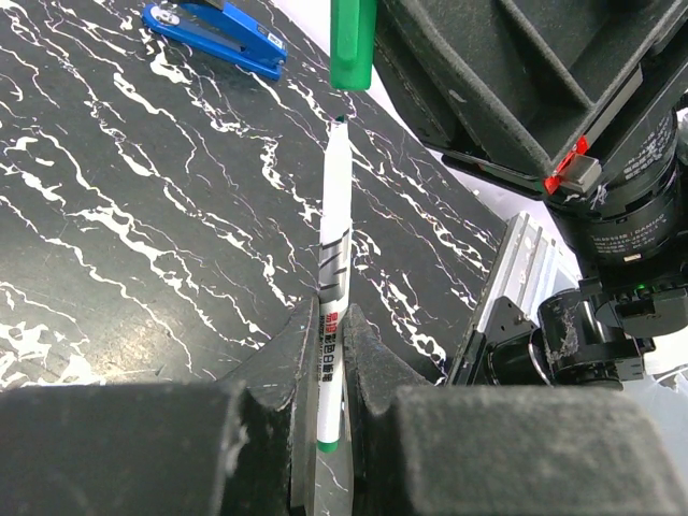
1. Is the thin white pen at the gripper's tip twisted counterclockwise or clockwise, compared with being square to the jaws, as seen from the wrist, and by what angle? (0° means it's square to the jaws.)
2° clockwise.
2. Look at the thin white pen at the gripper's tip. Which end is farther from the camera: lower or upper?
The lower end.
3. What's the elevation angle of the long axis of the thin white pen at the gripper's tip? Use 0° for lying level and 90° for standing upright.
48°.
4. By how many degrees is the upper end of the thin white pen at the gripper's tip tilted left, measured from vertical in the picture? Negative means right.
-2
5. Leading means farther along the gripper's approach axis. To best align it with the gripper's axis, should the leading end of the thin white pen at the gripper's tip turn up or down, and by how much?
Turn it 65° down.
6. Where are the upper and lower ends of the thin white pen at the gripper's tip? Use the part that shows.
(341, 117) and (327, 452)
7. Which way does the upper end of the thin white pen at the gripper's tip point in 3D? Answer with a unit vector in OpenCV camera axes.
x=0.04, y=-0.91, z=-0.41
